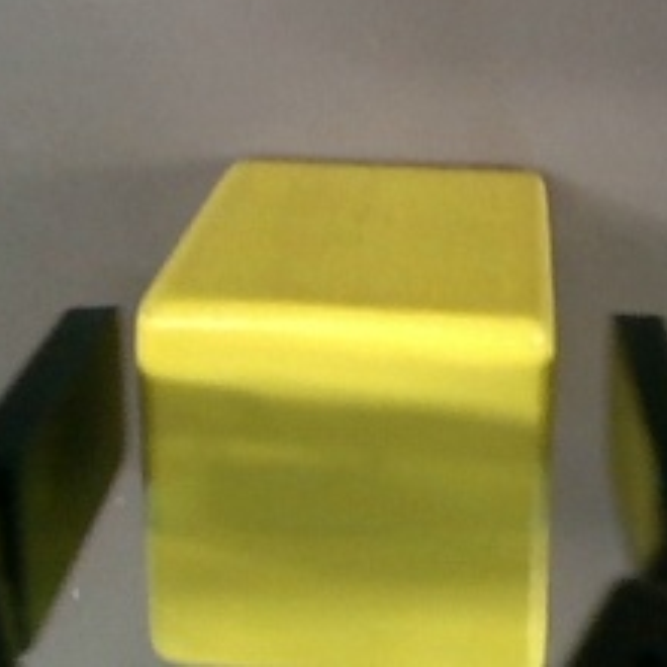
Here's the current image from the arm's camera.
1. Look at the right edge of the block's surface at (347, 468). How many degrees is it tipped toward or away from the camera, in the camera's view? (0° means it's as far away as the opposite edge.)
Toward the camera by 8 degrees
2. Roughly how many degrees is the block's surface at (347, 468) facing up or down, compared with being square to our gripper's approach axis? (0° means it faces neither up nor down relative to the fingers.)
Down by 1 degree
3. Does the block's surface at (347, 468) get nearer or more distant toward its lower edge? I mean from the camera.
More distant
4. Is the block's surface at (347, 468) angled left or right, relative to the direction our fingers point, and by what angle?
Left by 3 degrees
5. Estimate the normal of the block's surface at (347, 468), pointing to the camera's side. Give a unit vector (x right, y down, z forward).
[-0.14, 0.44, -0.89]
